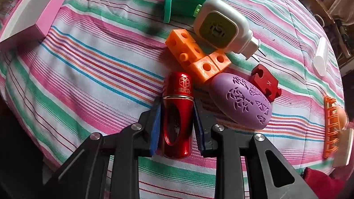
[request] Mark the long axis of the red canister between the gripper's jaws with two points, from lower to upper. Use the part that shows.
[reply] (176, 158) and (178, 72)
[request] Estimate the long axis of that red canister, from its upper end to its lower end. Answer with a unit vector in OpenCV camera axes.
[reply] [-0.03, 0.99, -0.14]
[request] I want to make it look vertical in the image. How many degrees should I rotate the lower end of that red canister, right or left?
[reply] Turn it 2° right
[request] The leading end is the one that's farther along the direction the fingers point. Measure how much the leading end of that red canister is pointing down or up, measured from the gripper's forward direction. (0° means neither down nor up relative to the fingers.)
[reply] 53° up
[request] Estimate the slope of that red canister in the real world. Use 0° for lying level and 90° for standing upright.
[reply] 4°
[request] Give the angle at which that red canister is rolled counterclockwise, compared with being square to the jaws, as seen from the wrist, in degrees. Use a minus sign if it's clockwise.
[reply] -2
